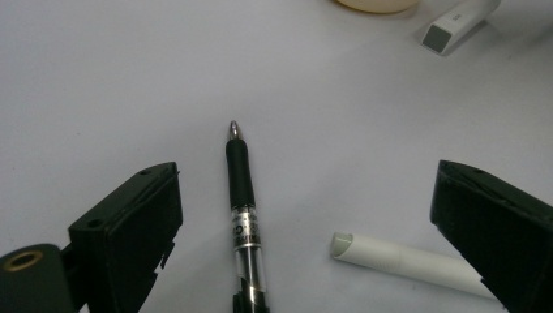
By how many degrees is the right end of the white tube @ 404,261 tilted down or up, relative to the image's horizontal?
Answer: Down by 15 degrees.
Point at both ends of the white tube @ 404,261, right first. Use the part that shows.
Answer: 496,285 and 331,242
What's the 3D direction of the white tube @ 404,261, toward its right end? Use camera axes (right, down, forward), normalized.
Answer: (0.97, 0.24, -0.07)
